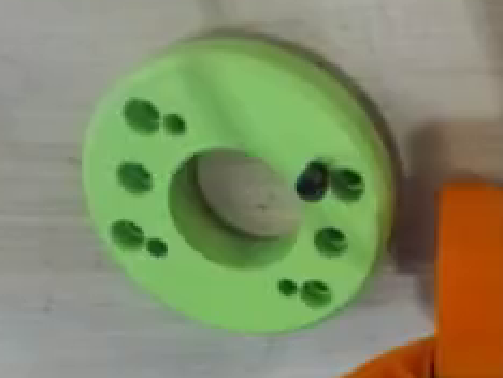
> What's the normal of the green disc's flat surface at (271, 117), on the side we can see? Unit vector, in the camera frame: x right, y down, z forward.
x=-0.28, y=0.40, z=-0.87
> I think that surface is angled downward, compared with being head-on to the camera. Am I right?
Yes.
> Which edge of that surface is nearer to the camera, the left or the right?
The right edge.
